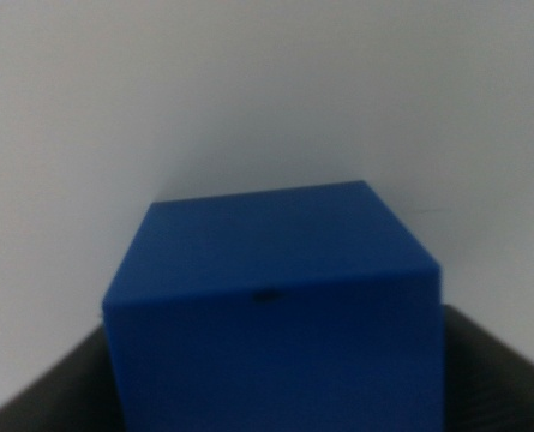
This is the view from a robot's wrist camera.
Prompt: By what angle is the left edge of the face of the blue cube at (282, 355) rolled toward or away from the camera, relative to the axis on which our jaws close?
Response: Toward by 5 deg

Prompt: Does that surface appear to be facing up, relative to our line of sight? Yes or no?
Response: No

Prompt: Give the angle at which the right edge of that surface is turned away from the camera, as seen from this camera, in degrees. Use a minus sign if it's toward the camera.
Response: 7

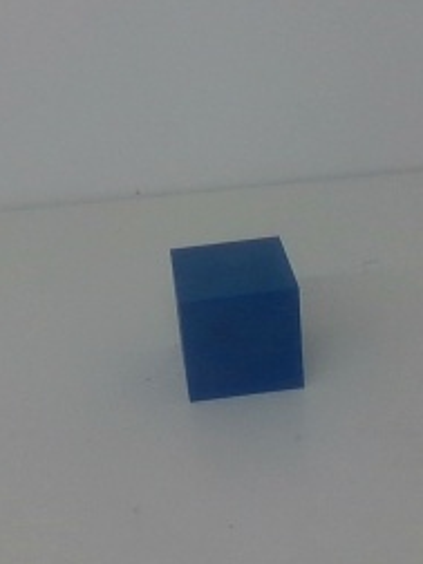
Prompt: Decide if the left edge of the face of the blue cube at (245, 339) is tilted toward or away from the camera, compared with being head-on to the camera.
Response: Toward

